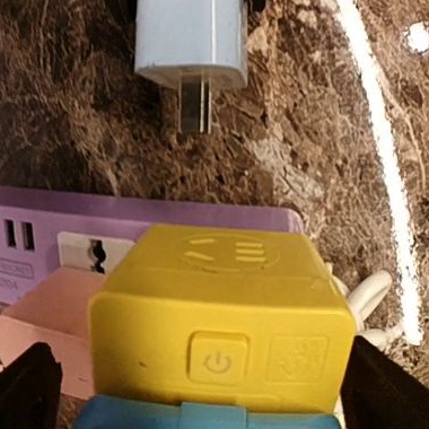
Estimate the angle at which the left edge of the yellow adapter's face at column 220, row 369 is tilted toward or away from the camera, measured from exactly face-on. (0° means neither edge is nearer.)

3° away

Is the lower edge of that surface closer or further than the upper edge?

Further

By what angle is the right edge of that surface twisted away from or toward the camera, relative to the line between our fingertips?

6° toward

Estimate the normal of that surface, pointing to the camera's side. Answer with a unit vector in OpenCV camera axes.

x=-0.05, y=0.17, z=-0.98

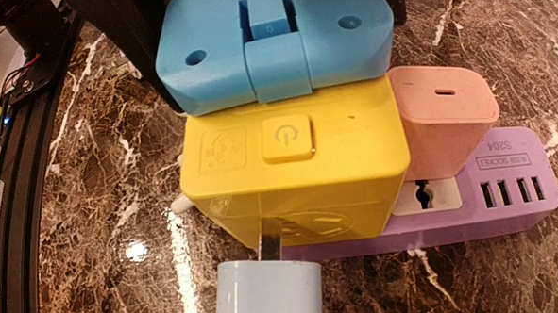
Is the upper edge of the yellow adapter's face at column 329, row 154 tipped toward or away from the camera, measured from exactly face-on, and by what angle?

24° away

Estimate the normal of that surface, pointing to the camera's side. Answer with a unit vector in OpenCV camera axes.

x=-0.19, y=-0.41, z=-0.89

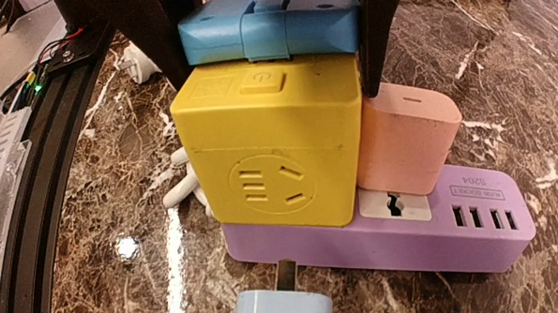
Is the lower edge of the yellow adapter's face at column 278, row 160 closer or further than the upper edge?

Further

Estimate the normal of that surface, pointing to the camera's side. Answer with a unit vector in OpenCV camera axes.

x=-0.08, y=0.66, z=-0.75

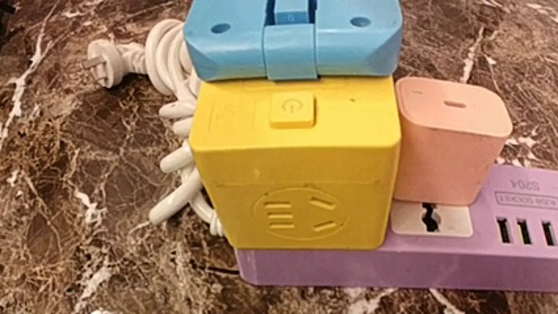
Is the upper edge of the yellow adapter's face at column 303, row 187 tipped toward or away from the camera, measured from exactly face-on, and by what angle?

53° toward

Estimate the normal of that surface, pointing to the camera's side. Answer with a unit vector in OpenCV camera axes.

x=-0.05, y=0.75, z=-0.66

